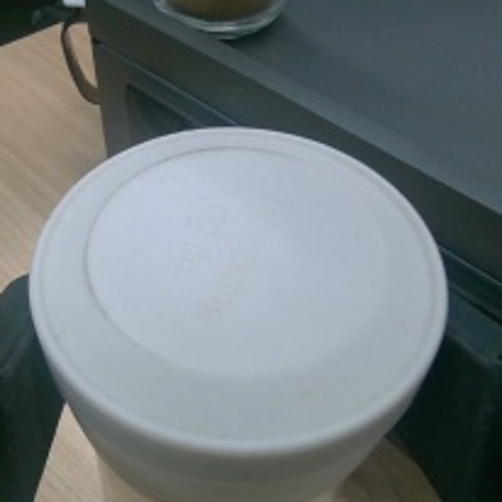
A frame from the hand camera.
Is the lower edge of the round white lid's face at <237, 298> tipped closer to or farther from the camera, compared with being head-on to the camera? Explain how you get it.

Normal (right, down, forward): x=0.10, y=-0.63, z=-0.77
Result: closer to the camera

